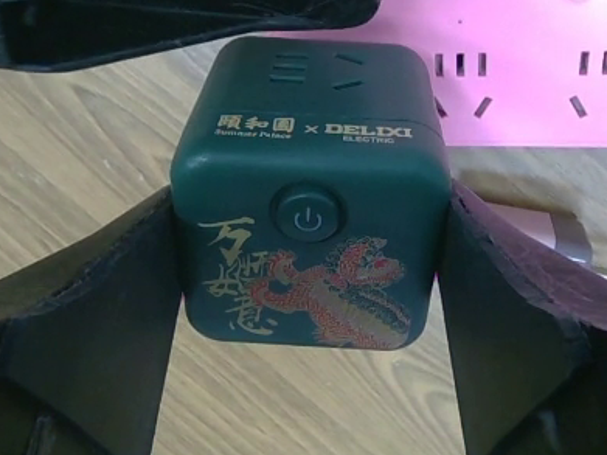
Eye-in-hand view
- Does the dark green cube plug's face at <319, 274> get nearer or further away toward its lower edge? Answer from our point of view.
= further away
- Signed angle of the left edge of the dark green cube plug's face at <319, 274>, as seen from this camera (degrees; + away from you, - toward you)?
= 3
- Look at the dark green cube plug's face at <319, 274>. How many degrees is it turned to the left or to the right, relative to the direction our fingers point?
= 1 degree to the left
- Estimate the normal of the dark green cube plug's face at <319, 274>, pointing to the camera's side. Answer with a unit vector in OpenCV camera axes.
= x=-0.06, y=0.60, z=-0.80
